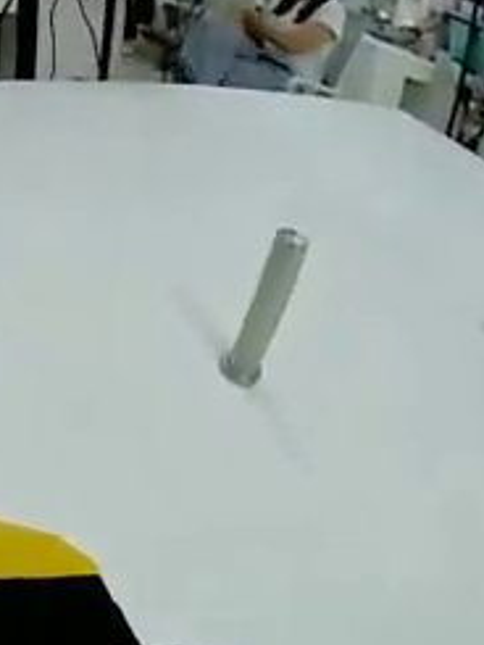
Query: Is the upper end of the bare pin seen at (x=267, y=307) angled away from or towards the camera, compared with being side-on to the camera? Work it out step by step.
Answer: Ends: upper (x=294, y=230); lower (x=234, y=382)
Axis, lower to upper (right, down, forward): [0.33, -0.79, -0.51]
Result: towards
